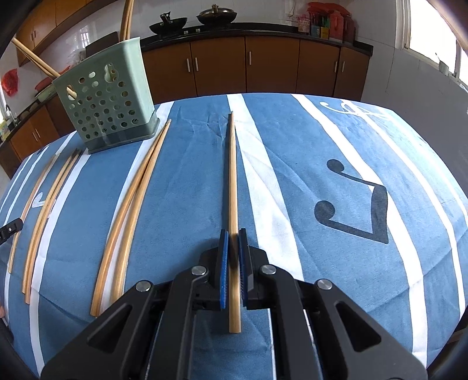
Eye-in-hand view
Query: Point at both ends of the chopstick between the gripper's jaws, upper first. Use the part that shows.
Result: [232, 112] and [234, 333]
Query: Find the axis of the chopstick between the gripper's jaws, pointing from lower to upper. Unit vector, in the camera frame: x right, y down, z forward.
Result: [-0.01, -0.77, 0.64]
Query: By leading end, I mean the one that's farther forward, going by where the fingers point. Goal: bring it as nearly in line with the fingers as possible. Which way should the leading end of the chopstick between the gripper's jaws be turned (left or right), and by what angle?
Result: Turn it right by 1°
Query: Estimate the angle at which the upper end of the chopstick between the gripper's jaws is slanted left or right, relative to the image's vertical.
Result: Left by 1°
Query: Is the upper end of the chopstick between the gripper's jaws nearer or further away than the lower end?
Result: Further away
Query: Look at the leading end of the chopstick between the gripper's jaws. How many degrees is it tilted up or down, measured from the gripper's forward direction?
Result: Up by 35°
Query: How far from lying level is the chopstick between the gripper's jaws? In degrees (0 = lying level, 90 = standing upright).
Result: 0°
